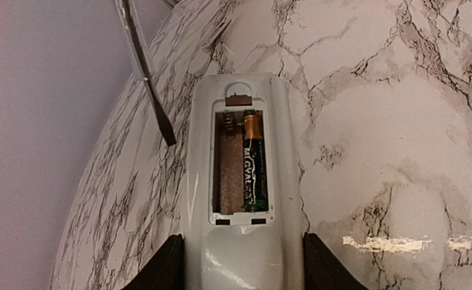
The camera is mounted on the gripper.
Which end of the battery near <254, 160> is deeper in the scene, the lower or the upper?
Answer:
upper
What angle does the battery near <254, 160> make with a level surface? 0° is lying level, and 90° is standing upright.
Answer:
8 degrees
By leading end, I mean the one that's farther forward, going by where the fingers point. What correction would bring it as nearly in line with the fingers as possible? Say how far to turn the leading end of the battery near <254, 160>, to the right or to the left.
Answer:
turn it right by 2 degrees
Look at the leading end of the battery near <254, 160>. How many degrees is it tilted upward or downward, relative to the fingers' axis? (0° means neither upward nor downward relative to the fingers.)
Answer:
up by 36 degrees
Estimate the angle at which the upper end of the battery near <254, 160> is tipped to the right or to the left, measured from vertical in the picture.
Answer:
left by 4 degrees
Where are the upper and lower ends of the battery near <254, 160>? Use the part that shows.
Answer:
<250, 110> and <257, 211>
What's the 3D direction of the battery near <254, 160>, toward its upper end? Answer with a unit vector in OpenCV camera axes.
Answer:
[-0.03, -0.91, 0.41]
